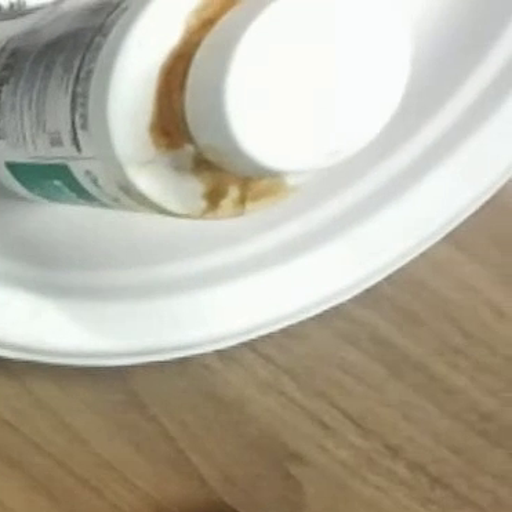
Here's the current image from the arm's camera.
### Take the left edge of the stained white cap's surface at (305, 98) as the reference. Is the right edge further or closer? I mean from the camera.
further

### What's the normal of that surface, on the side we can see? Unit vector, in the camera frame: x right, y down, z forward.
(0.47, 0.12, -0.88)

